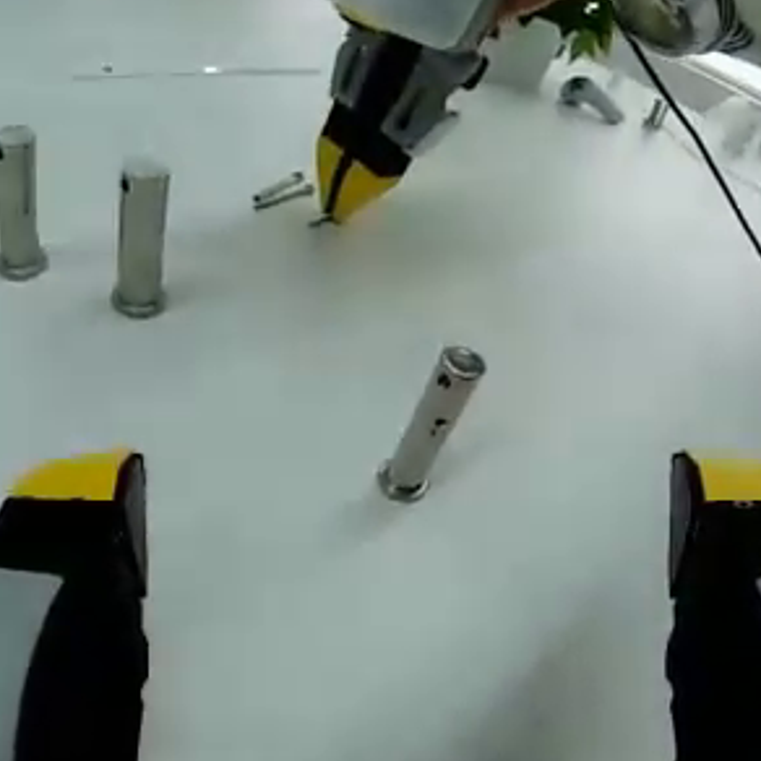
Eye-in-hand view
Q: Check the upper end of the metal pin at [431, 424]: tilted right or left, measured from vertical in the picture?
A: right
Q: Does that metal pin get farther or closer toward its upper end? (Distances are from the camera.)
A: closer
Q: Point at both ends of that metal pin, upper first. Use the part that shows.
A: [468, 348] and [392, 499]
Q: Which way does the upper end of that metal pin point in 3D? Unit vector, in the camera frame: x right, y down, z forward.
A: (0.25, -0.68, -0.69)
